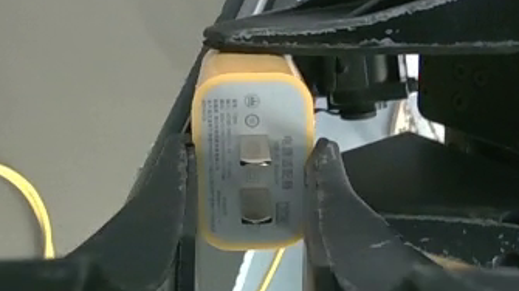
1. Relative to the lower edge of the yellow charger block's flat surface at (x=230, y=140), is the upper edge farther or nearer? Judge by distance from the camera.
nearer
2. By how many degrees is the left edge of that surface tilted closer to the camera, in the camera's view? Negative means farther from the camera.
0
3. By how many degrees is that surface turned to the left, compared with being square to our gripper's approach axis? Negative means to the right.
-4
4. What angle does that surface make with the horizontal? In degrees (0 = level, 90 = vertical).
57 deg
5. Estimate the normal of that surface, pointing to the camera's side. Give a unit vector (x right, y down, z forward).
[0.05, 0.20, -0.98]
